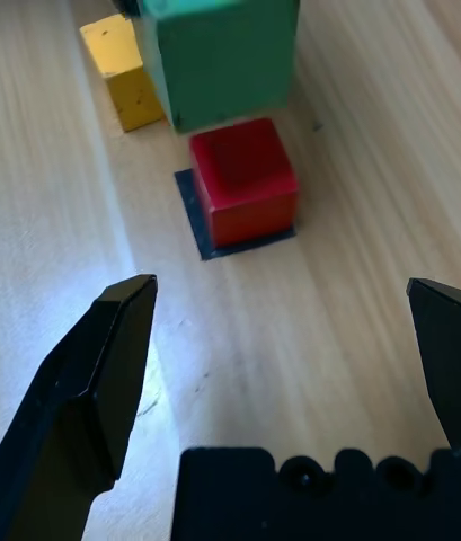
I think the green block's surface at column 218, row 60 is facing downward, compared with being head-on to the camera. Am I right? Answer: Yes.
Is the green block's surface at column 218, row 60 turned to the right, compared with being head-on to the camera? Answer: Yes.
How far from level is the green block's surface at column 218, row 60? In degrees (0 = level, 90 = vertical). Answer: 86 degrees.
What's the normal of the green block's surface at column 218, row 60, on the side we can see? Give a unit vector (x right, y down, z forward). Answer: (0.32, 0.85, -0.43)
